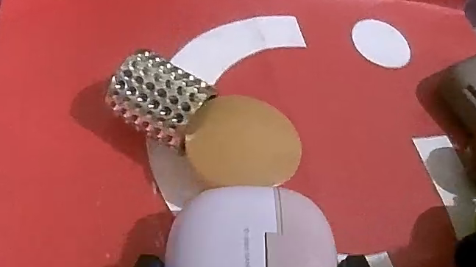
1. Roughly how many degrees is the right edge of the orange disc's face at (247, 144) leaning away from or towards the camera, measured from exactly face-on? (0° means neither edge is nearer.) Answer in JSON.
{"direction": "away", "degrees": 11}
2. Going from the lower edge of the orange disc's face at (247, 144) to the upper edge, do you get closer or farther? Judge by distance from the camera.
farther
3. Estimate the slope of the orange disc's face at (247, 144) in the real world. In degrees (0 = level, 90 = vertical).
8°
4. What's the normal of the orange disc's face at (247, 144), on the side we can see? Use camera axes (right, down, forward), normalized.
(0.15, -0.51, -0.85)
